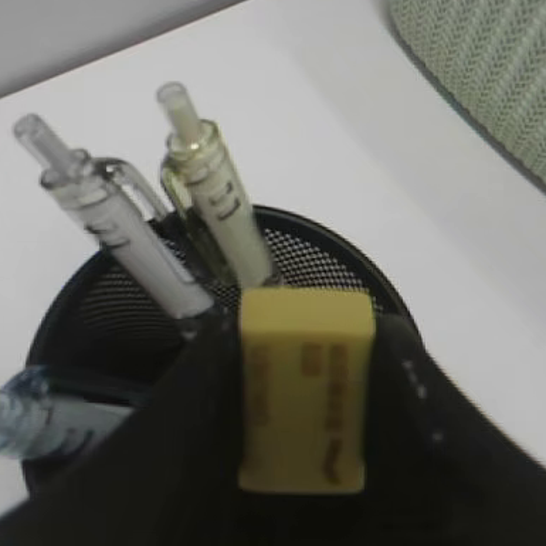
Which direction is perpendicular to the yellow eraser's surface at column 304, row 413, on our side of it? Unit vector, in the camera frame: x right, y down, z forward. x=-0.06, y=0.50, z=-0.86
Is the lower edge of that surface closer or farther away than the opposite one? Farther away
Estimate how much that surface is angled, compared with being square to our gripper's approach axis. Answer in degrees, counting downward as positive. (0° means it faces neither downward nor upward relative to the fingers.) 1
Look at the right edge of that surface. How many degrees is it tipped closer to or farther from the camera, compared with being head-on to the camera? 2 degrees closer
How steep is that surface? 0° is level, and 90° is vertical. 54 degrees
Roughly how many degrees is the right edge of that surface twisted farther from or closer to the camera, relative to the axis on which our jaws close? 2 degrees closer
